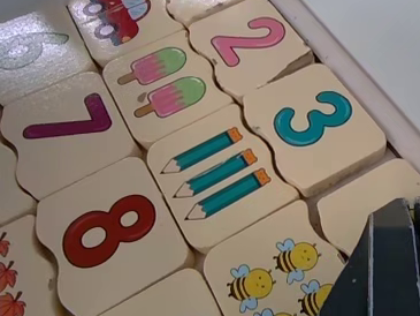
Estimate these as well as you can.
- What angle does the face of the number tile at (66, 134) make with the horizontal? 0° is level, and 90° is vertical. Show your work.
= Normal (right, down, forward): (-0.32, -0.53, -0.78)
Up: (-0.26, -0.55, -0.79)
Result: 3°
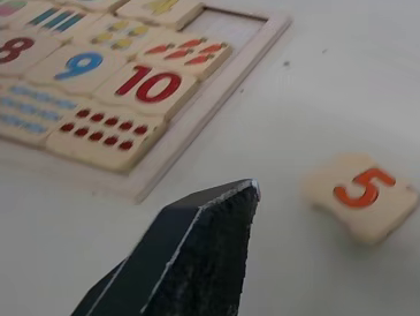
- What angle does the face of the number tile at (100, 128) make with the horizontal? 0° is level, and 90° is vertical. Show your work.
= Normal (right, down, forward): (-0.23, -0.66, -0.72)
Up: (-0.20, -0.68, -0.71)
Result: 2°
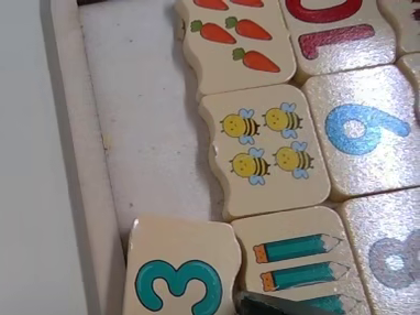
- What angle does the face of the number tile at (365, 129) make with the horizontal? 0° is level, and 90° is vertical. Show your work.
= Normal (right, down, forward): (0.23, -0.43, -0.87)
Up: (0.18, -0.42, -0.89)
Result: 3°
